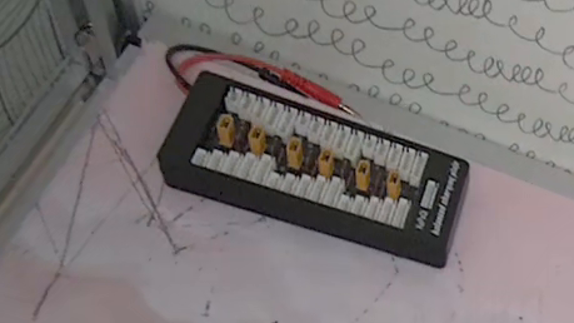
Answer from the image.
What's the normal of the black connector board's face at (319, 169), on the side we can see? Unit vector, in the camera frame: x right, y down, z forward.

(-0.03, -0.72, -0.69)

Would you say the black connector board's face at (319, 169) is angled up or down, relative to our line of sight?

up

